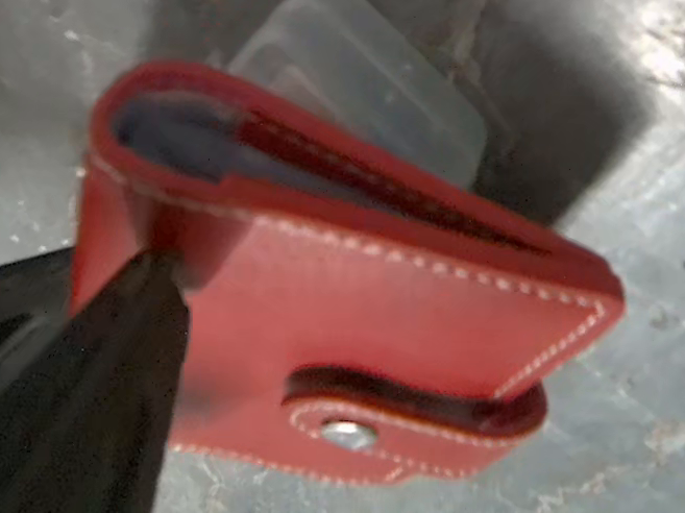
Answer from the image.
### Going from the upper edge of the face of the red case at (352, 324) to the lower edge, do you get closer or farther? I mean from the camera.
farther

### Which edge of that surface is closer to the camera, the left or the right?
the right edge

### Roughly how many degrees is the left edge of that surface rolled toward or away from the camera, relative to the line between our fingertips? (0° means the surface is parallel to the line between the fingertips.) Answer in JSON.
{"direction": "away", "degrees": 3}

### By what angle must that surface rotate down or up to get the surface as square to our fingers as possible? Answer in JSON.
{"turn": "up", "degrees": 8}

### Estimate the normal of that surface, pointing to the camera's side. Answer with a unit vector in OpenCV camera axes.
[-0.15, 0.87, -0.48]

